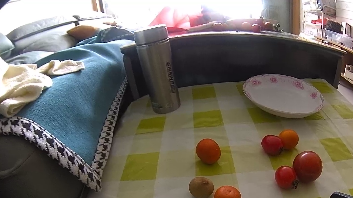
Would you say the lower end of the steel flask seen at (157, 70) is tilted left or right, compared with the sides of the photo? Right
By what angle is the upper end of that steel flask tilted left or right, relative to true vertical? Left by 2°
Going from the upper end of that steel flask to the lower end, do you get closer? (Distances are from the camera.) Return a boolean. False
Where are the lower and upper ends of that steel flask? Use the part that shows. (168, 112) and (146, 28)
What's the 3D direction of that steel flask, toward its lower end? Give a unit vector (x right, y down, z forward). (0.21, 0.88, 0.42)
